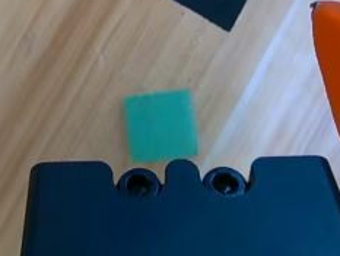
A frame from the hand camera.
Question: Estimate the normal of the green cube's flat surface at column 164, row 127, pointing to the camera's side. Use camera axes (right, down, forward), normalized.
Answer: x=-0.09, y=0.05, z=-0.99

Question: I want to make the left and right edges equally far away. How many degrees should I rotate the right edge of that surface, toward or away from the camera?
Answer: turn it 6 deg away from the camera

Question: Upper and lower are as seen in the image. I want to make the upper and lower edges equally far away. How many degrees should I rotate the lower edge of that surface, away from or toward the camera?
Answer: turn it 3 deg toward the camera

